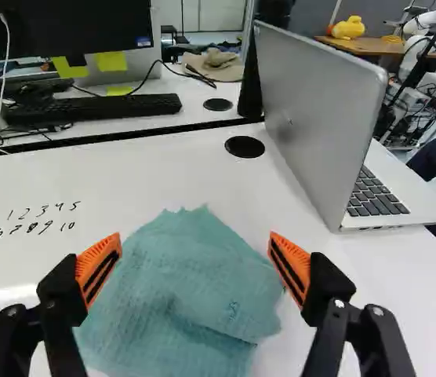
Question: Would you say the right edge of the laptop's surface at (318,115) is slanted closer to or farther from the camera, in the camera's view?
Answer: closer

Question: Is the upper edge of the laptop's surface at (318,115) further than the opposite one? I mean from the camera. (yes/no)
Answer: no

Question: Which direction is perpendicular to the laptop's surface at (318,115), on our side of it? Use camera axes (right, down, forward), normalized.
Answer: x=-0.95, y=0.31, z=0.10

